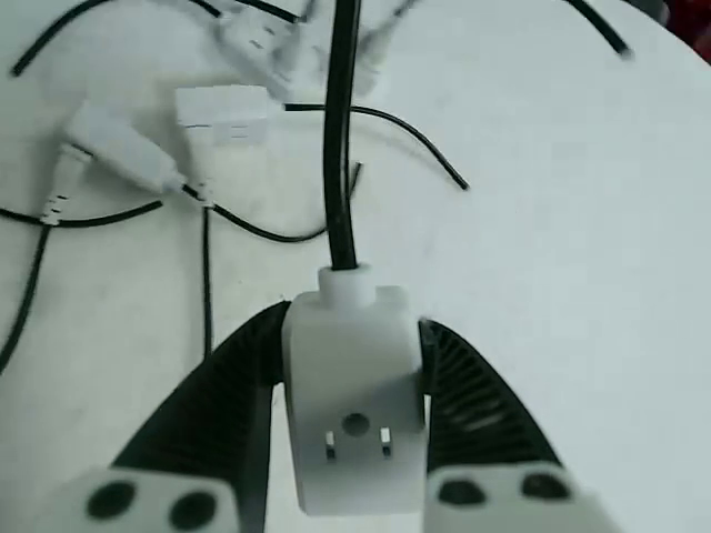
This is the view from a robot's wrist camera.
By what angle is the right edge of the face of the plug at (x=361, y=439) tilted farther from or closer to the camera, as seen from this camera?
0 deg
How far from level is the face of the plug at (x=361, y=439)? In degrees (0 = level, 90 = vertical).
24 deg
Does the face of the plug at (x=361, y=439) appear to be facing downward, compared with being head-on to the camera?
yes
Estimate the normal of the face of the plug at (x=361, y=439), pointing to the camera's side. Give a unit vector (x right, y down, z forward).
[-0.02, 0.12, -0.99]
